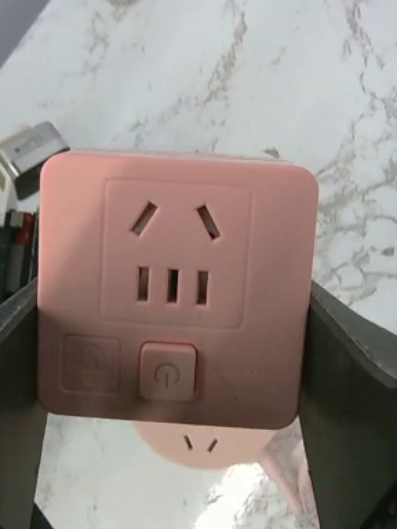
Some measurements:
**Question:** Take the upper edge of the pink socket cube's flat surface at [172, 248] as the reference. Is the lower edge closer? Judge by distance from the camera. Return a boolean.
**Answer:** false

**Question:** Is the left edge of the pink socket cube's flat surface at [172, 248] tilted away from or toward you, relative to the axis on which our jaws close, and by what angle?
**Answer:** 2 degrees away

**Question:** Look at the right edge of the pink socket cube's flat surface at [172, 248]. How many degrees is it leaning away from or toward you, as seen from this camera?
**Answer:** 3 degrees toward

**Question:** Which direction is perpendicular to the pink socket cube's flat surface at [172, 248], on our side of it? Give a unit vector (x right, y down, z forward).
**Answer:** [0.00, 0.18, -0.98]

